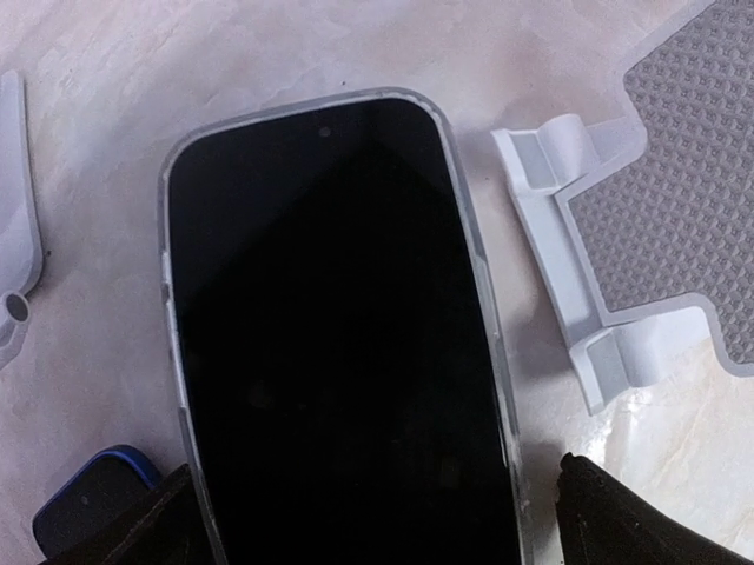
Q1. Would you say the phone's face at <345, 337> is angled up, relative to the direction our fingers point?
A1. yes

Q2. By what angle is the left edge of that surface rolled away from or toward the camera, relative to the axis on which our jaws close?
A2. away from the camera by 1 degree

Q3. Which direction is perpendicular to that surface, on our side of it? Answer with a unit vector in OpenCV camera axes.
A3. x=-0.03, y=-0.12, z=-0.99

